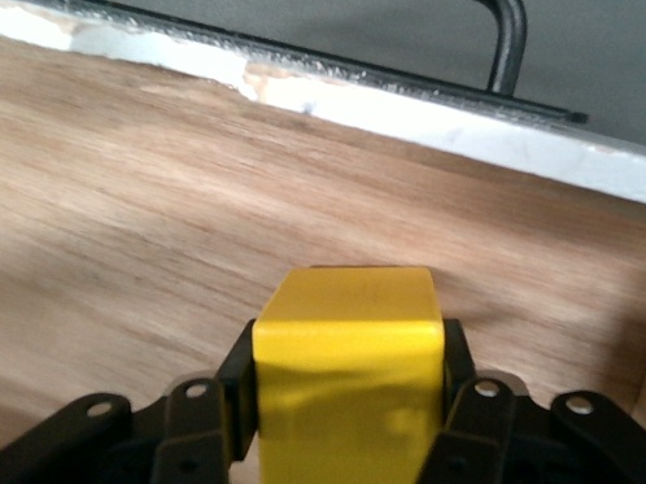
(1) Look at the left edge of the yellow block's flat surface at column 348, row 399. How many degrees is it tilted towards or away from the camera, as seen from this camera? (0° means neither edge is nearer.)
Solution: away from the camera by 1 deg
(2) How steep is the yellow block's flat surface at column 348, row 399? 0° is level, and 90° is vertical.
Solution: 10 deg
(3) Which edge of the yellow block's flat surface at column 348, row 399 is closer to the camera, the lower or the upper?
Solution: the upper edge
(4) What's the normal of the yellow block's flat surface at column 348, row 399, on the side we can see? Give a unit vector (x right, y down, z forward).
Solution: [-0.07, 0.26, -0.96]
